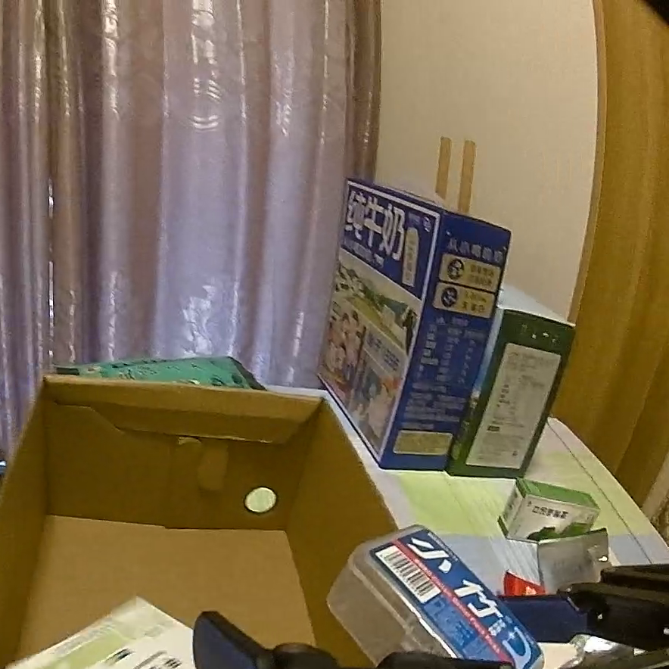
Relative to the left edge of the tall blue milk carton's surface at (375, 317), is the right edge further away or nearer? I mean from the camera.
Nearer.
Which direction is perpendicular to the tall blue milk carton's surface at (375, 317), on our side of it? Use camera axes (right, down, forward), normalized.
[-0.90, -0.06, -0.42]
